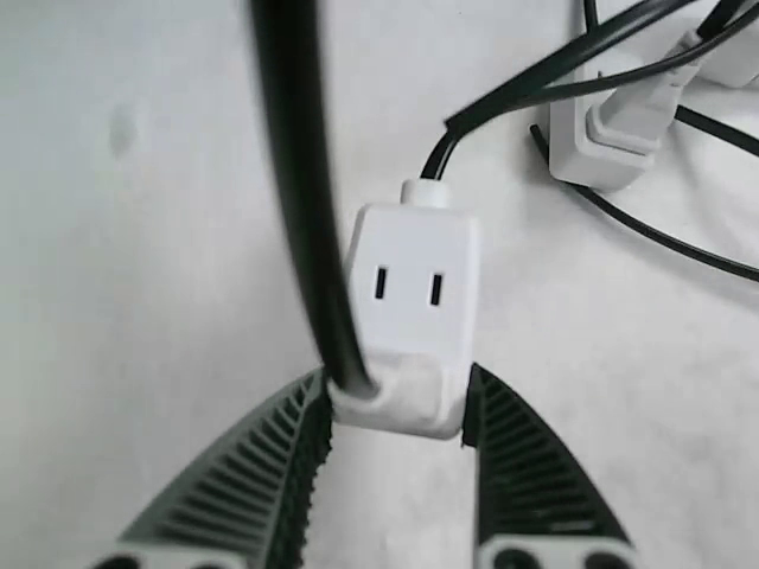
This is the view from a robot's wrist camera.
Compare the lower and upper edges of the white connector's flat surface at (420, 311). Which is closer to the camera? Lower
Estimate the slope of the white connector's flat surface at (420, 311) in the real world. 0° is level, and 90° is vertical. 5 degrees
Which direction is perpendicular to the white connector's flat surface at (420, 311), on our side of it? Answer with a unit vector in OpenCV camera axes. [-0.10, -0.27, -0.96]
